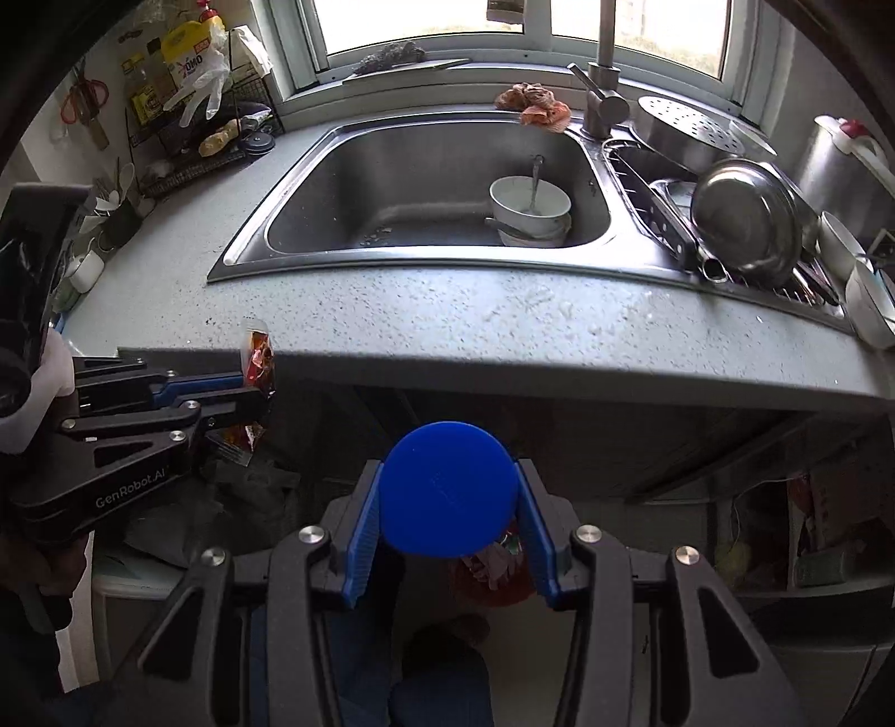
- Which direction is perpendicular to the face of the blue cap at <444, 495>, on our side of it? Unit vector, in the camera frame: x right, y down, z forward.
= x=-0.04, y=-0.32, z=-0.95
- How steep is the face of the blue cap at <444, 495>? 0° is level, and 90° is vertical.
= 12 degrees.
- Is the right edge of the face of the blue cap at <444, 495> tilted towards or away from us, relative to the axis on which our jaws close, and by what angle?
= Towards us by 2 degrees.
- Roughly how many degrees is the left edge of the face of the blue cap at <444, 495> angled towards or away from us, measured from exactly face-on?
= Away from us by 3 degrees.
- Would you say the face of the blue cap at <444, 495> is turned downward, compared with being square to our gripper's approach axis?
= No.
